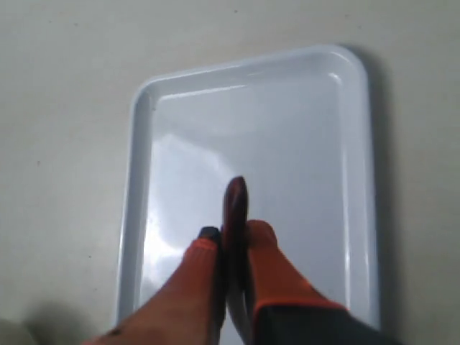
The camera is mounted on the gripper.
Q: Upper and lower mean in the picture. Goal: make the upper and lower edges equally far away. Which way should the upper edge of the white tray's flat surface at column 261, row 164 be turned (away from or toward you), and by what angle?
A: Turn it 8° toward me.
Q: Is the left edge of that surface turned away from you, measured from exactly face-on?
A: Yes.
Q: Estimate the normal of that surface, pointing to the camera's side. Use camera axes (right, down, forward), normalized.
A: (-0.48, -0.10, -0.87)
